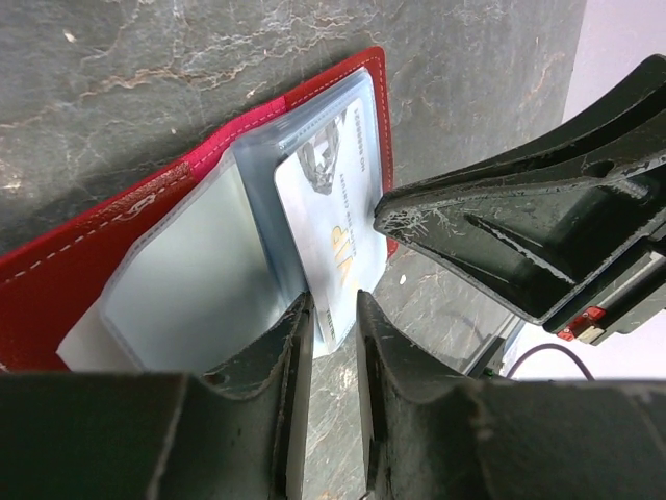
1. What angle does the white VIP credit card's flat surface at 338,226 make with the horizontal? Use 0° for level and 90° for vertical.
7°
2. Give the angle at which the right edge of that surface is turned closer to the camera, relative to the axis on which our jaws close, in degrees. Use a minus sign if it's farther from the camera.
-60
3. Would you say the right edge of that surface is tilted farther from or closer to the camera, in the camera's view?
farther from the camera
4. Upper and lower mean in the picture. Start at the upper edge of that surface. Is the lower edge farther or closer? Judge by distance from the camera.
farther
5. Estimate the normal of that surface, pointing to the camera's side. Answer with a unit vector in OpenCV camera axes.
x=0.86, y=0.20, z=-0.47
